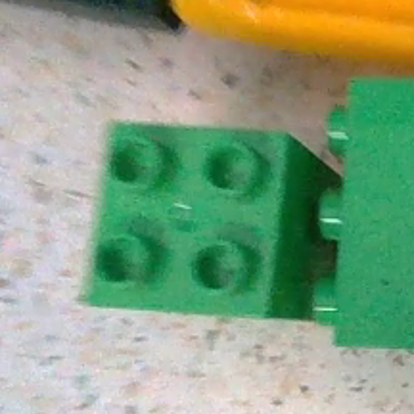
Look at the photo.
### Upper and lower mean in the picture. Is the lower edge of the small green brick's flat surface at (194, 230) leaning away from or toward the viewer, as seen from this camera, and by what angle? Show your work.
Normal (right, down, forward): x=-0.36, y=-0.11, z=-0.93
Result: 5 deg toward the viewer

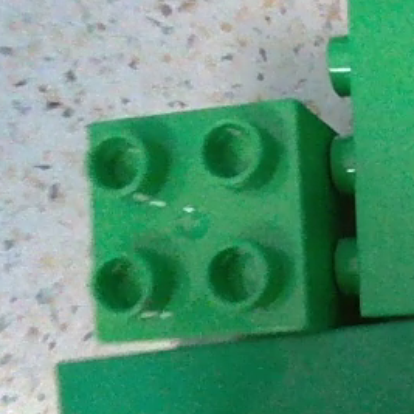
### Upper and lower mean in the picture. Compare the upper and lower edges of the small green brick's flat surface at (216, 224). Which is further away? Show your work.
Normal (right, down, forward): x=-0.49, y=-0.16, z=-0.86
Result: the upper edge

